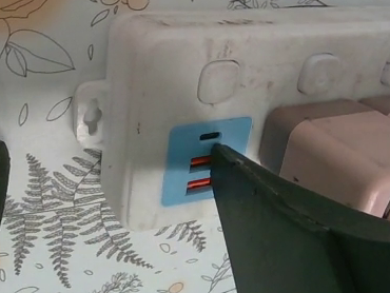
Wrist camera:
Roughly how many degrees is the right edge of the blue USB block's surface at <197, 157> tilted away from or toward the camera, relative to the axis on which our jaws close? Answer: Away by 18°
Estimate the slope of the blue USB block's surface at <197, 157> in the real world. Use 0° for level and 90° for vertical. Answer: 2°
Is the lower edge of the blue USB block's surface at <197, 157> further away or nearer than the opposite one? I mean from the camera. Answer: Further away
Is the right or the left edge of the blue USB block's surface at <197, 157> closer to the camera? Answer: Left
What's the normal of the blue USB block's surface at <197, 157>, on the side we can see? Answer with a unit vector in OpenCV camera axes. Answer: (0.46, 0.51, -0.72)
